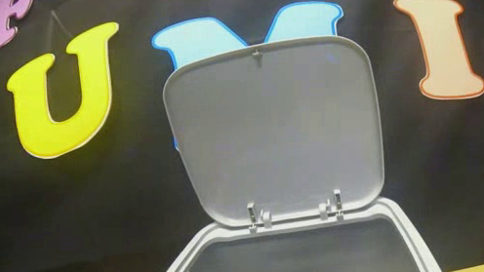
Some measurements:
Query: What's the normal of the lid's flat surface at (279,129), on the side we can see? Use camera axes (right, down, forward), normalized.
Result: (-0.15, 0.21, -0.97)
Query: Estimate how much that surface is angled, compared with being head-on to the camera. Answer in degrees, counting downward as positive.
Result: 11
